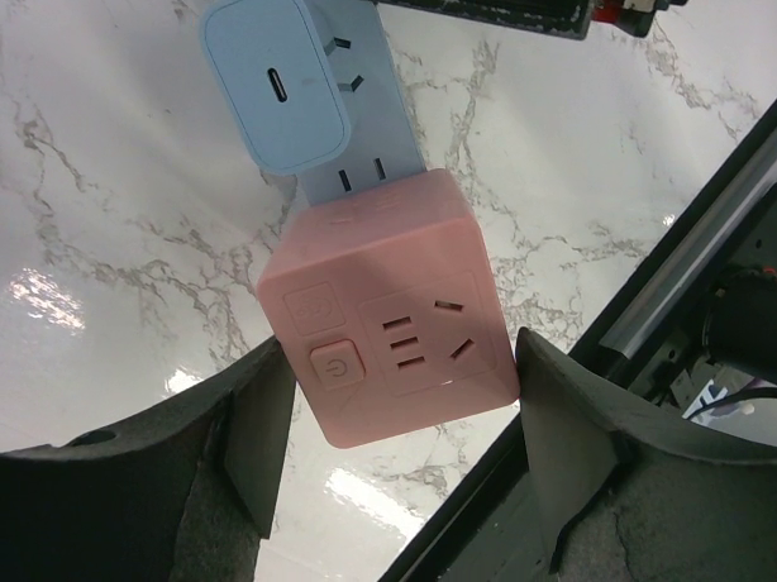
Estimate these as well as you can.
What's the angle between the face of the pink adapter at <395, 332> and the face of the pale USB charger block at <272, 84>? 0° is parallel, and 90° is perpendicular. 7 degrees
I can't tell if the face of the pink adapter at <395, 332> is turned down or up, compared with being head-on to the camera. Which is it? Down
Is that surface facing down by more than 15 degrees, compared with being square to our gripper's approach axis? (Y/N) N
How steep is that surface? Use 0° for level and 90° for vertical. 21 degrees
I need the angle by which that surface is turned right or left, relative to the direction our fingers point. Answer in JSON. {"direction": "right", "degrees": 7}
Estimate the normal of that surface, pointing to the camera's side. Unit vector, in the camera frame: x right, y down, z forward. (0.05, 0.35, -0.93)
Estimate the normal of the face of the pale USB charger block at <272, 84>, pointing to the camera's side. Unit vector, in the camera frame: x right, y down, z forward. (0.17, 0.37, -0.91)
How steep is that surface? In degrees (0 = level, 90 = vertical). 15 degrees
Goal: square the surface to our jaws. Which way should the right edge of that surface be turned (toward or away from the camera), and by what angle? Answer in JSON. {"turn": "toward", "degrees": 12}
